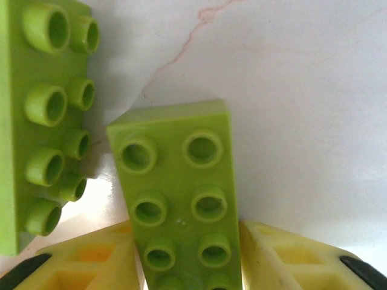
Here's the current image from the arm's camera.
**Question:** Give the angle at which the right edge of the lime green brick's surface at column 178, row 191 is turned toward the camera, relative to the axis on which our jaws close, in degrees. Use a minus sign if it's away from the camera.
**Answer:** -1

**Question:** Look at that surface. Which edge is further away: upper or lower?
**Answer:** the lower edge

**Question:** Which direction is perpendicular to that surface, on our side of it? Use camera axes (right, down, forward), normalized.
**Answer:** x=0.02, y=0.36, z=-0.93

